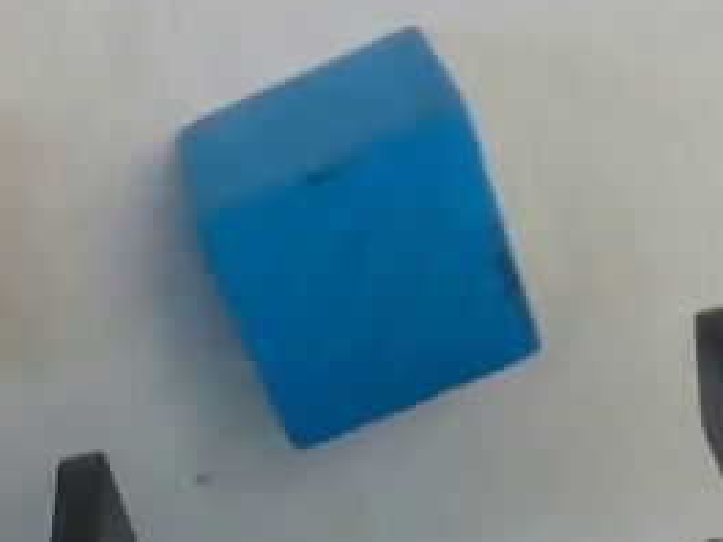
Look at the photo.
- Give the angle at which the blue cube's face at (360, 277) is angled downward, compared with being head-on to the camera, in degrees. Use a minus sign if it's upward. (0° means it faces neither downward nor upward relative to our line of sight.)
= 21
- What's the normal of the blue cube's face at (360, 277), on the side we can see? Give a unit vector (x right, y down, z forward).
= [0.14, 0.35, -0.93]
